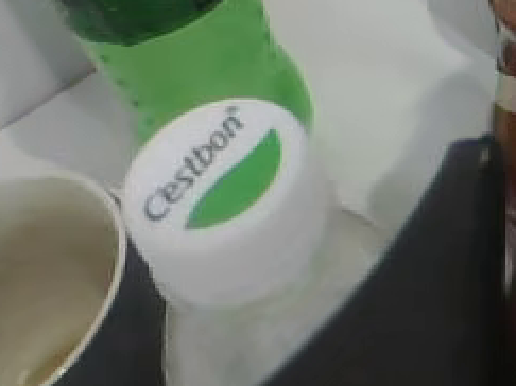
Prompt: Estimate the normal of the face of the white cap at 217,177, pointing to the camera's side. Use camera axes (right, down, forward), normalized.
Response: (-0.29, -0.55, -0.78)

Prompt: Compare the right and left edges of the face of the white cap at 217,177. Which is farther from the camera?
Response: Left.

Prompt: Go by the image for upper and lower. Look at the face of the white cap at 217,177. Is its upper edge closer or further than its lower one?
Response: Further.

